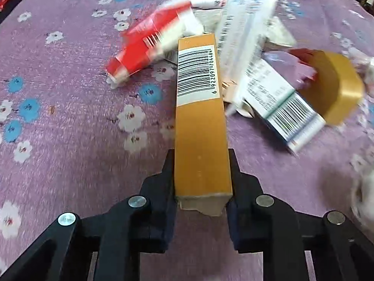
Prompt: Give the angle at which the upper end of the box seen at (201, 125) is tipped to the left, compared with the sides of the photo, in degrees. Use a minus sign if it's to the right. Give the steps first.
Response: Ends: upper (199, 34); lower (202, 216)
Result: 1

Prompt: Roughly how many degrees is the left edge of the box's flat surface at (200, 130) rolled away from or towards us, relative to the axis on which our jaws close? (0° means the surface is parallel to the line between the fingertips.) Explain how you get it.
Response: Normal (right, down, forward): [-0.24, -0.46, -0.86]
Line between the fingertips: [1.00, 0.01, -0.04]
Result: Away by 12°

